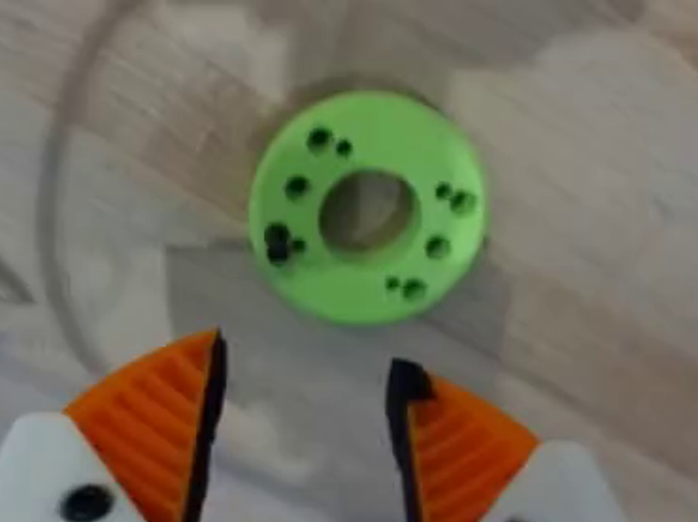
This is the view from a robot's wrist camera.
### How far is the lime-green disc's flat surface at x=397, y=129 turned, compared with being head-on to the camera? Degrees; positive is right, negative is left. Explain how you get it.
Normal (right, down, forward): x=0.08, y=0.33, z=-0.94
Result: 9

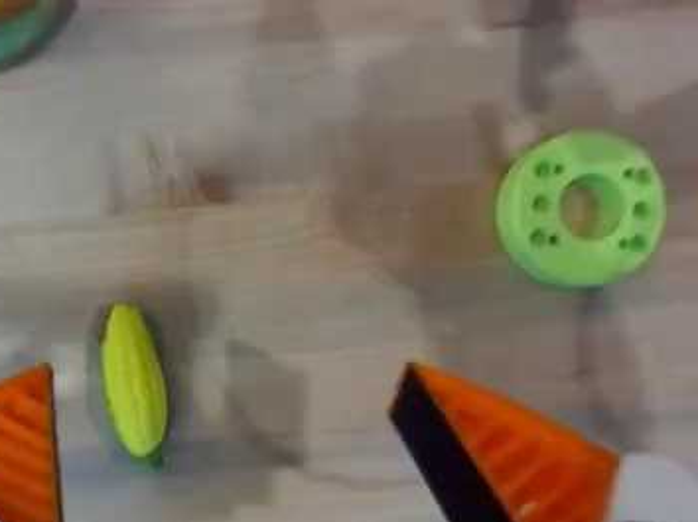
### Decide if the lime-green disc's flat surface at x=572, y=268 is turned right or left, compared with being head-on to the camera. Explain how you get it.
Normal (right, down, forward): x=0.38, y=-0.11, z=-0.92
Result: right

